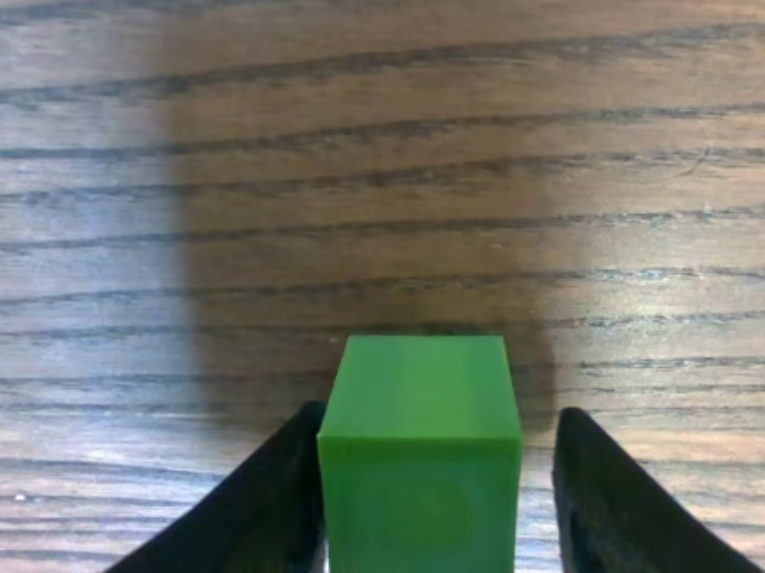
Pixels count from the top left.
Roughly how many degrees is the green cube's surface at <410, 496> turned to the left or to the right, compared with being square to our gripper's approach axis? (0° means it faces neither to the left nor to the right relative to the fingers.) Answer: 2° right
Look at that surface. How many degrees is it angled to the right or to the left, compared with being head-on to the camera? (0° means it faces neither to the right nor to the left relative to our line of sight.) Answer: 1° left
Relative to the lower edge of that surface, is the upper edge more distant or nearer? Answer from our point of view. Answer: nearer
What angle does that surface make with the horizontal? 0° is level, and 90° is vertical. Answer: 1°
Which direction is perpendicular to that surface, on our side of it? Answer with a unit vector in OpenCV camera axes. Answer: x=-0.07, y=0.35, z=-0.93
